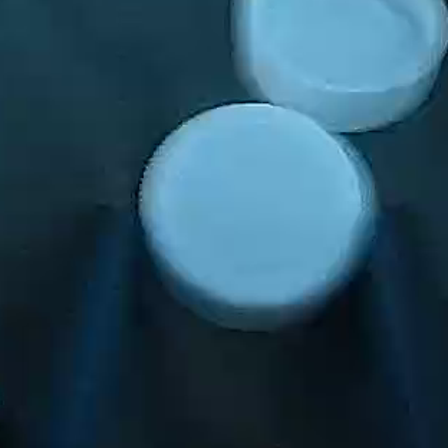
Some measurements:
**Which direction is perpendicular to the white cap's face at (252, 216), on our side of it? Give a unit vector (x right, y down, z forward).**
x=-0.03, y=-0.33, z=-0.94

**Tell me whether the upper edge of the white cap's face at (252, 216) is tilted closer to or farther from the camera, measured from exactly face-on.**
Farther.

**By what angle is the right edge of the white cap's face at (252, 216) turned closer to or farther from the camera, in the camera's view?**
0 degrees.

